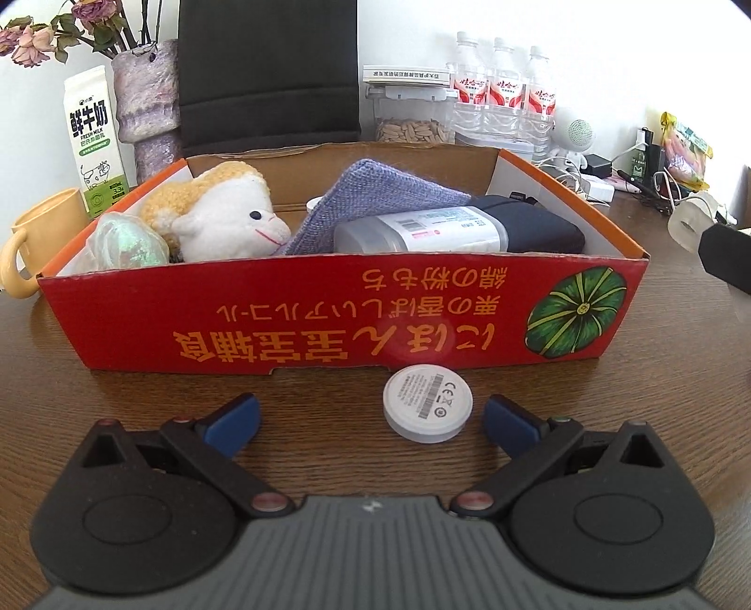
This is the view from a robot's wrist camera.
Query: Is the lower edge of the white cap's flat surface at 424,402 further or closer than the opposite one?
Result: closer
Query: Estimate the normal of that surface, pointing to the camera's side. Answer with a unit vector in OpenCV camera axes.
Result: [0.01, -0.79, -0.62]
